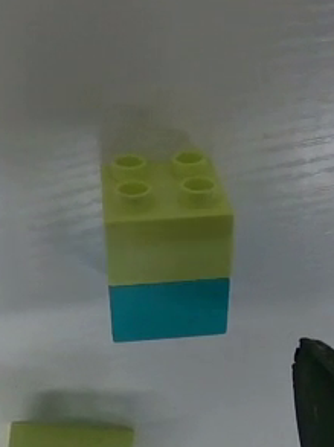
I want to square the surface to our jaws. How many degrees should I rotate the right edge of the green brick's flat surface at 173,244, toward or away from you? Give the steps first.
Normal (right, down, forward): [0.10, 0.49, -0.87]
Line between the fingertips: [1.00, 0.01, 0.02]
Result: Turn it toward me by 5 deg
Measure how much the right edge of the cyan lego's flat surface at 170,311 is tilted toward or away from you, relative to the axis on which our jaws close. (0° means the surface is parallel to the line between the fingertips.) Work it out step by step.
Normal (right, down, forward): [0.13, 0.48, -0.87]
Line between the fingertips: [1.00, 0.01, 0.02]
Result: Away by 7 deg
